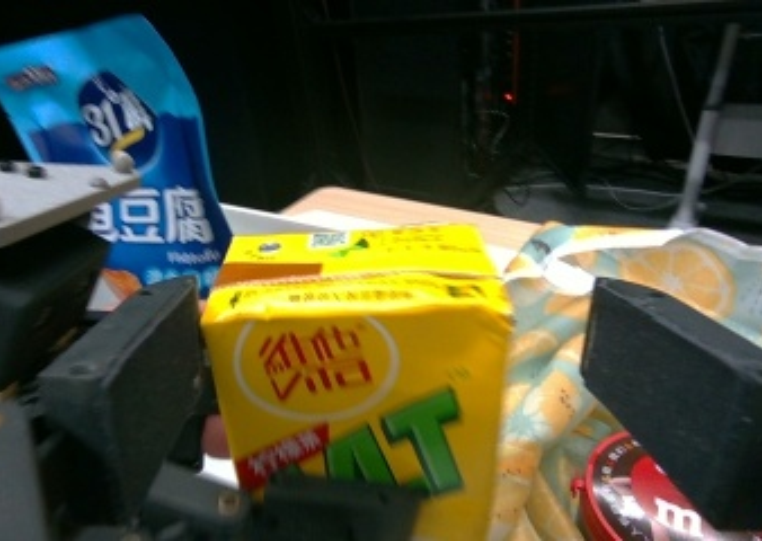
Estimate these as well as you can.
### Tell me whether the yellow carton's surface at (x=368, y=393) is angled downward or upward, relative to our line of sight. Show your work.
Normal (right, down, forward): x=0.01, y=0.42, z=-0.91
Result: Downward

